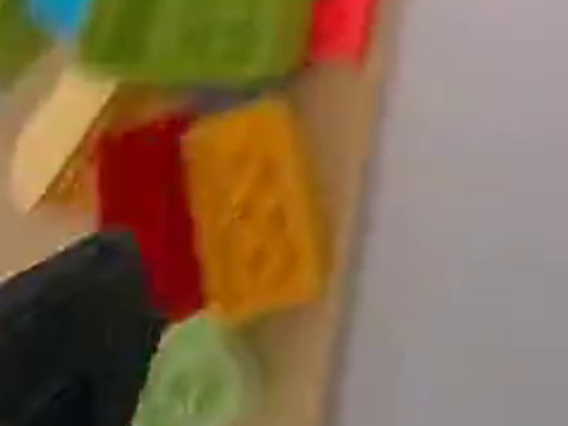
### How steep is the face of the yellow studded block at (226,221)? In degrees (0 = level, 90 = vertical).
7°.

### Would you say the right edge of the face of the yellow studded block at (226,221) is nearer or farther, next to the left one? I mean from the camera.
Nearer.

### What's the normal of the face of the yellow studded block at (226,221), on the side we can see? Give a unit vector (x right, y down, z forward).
x=-0.33, y=-0.12, z=-0.94

